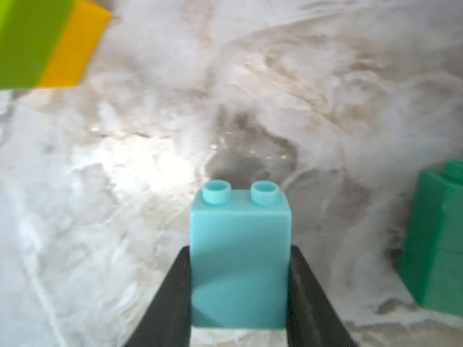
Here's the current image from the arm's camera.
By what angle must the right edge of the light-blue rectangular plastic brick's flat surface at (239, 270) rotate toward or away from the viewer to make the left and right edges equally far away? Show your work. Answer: Normal (right, down, forward): x=-0.05, y=0.31, z=-0.95
Result: Turn it 2° away from the viewer
